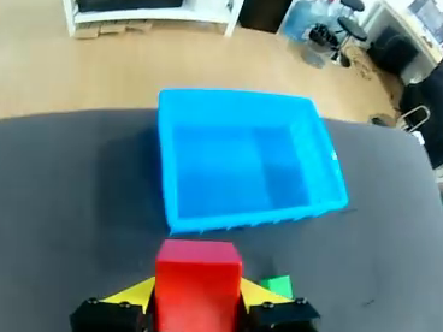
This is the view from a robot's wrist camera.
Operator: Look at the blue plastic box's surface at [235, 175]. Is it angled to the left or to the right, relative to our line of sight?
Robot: Right
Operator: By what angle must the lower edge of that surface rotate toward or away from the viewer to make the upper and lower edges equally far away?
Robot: Turn it away from the viewer by 23°
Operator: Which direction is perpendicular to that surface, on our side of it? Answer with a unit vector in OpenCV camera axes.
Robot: (0.28, -0.40, -0.87)
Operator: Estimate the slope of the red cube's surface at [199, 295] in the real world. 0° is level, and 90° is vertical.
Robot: 25°
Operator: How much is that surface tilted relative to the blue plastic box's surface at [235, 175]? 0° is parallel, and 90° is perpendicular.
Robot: 23°
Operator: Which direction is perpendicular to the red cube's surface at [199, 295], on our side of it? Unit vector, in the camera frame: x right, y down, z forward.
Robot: (0.12, -0.05, -0.99)
